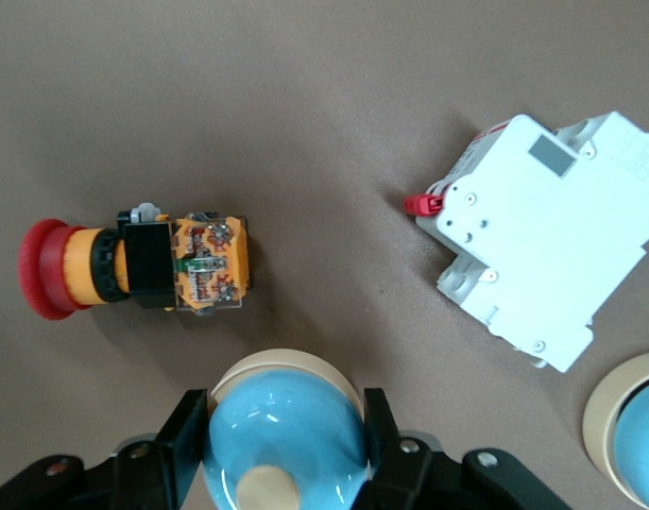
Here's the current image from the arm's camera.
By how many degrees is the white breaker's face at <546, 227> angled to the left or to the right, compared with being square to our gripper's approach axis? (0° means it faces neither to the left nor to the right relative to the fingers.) To the left by 4°.
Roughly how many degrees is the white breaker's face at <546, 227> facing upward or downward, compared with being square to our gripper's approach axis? 0°.
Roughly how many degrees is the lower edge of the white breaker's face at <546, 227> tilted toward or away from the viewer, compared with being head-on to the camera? Away from the viewer by 4°.
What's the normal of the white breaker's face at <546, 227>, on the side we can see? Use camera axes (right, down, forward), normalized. [-0.02, 0.12, -0.99]
